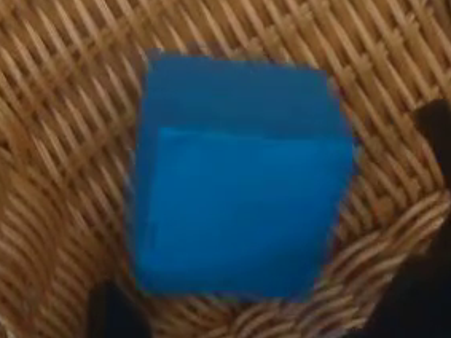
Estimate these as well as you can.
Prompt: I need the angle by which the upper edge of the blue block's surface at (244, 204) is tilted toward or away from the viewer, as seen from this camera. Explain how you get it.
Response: Normal (right, down, forward): x=0.07, y=0.58, z=-0.81
Result: 38° toward

